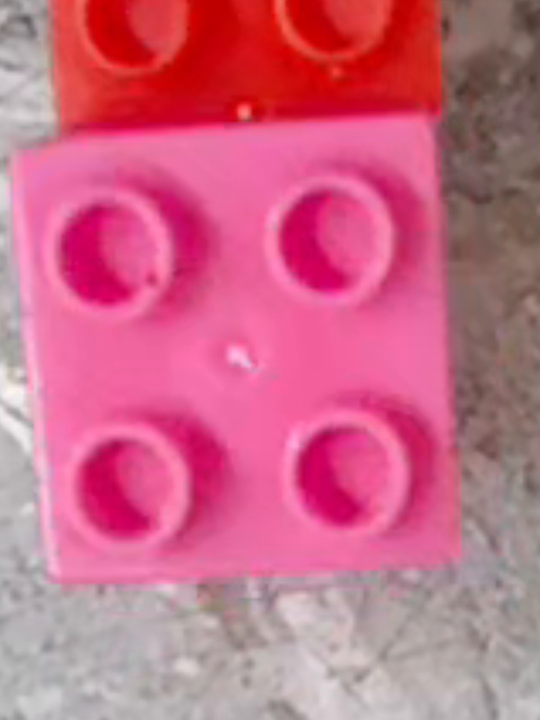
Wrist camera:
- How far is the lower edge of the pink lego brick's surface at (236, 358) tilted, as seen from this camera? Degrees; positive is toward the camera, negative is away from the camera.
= -6
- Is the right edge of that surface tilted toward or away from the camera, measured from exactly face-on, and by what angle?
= Toward by 7°.
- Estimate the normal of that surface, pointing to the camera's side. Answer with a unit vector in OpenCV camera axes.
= x=-0.10, y=0.11, z=-0.99
